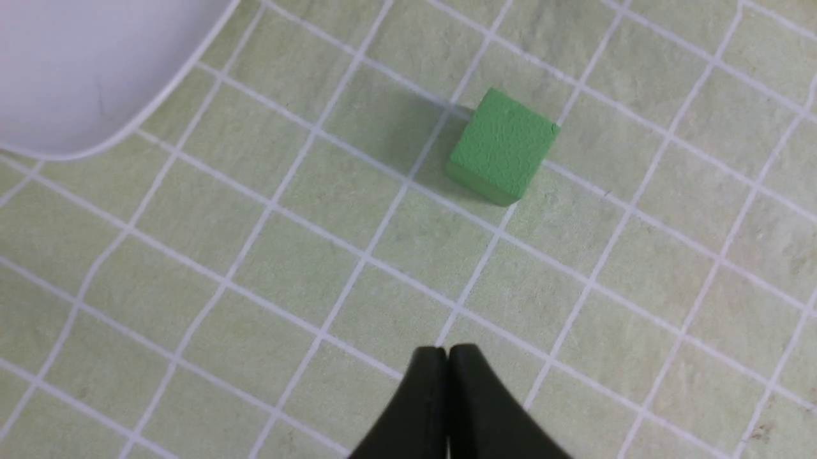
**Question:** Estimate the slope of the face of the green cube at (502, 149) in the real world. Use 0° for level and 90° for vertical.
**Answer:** 1 degree

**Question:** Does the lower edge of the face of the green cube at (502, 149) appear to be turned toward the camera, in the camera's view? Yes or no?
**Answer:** yes

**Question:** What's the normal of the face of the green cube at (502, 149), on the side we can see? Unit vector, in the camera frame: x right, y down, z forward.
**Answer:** x=0.01, y=-0.07, z=-1.00

